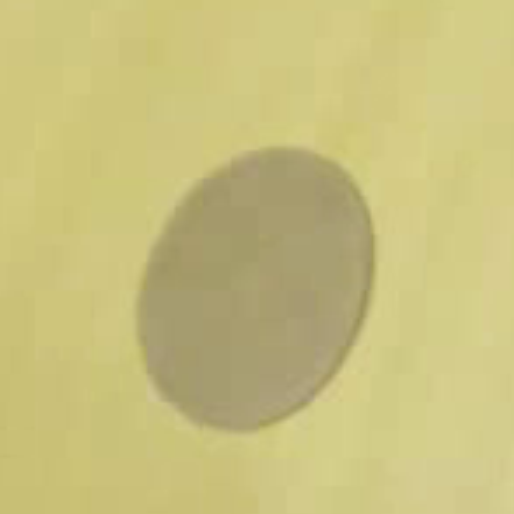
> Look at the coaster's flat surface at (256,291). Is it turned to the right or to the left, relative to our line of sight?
left
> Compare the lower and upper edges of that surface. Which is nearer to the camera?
lower
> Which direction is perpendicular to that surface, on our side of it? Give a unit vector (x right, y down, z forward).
x=-0.59, y=-0.48, z=-0.65
